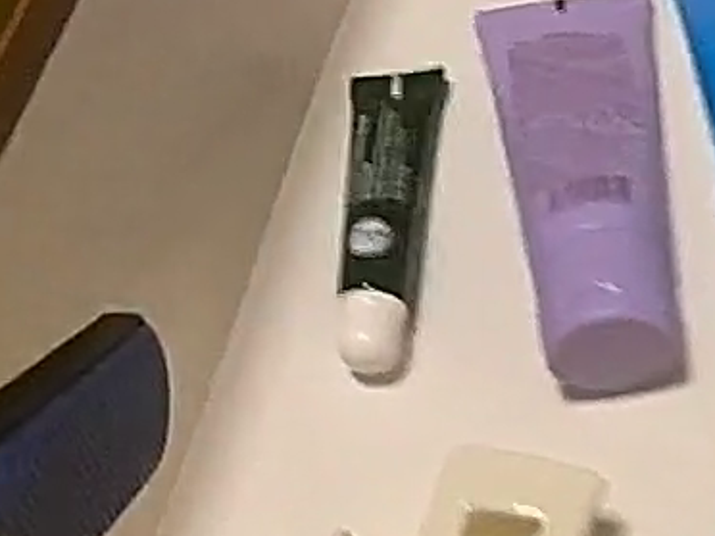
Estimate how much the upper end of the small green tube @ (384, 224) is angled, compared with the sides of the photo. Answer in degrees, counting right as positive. 6
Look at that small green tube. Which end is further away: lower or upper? upper
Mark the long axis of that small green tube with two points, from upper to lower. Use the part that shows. (402, 64) and (368, 384)
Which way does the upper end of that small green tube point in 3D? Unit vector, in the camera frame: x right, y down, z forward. [0.10, -0.83, 0.54]
